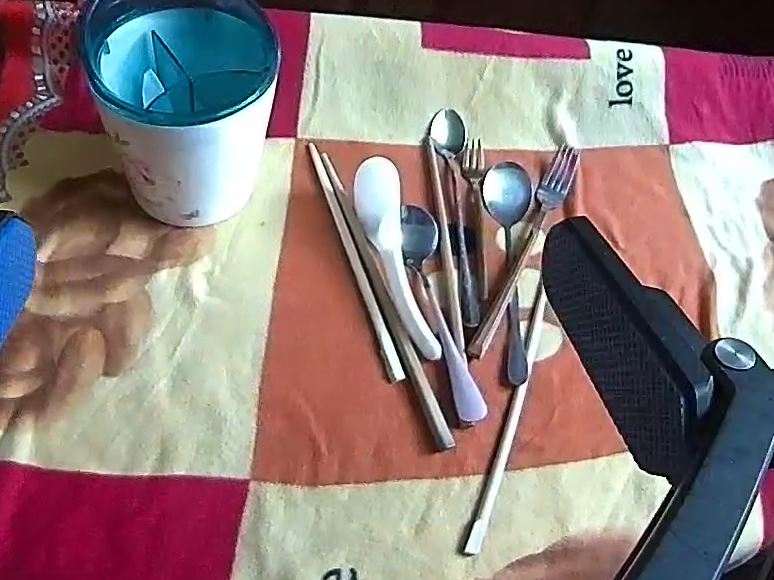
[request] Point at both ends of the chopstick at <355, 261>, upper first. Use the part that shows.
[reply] <311, 141> and <399, 381>
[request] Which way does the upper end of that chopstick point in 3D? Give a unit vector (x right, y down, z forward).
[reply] (-0.33, -0.84, 0.43)
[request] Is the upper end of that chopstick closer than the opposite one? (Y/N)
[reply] N
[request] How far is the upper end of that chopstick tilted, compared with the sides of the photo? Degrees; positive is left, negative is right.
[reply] 20
